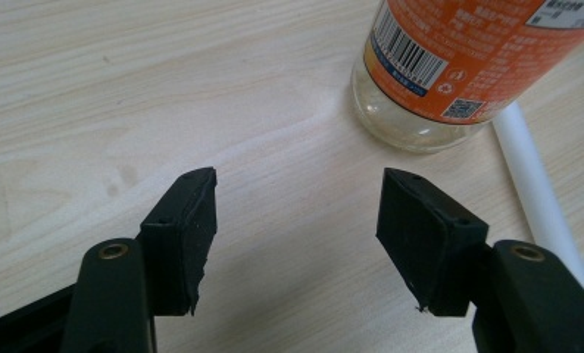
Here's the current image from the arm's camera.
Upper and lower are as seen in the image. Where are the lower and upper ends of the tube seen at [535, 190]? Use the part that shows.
[574, 286] and [501, 106]
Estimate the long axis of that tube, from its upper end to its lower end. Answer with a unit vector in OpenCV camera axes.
x=0.07, y=0.92, z=-0.40
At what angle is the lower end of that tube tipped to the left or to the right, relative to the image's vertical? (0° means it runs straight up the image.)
22 degrees to the right
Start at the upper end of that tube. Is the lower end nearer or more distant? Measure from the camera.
nearer
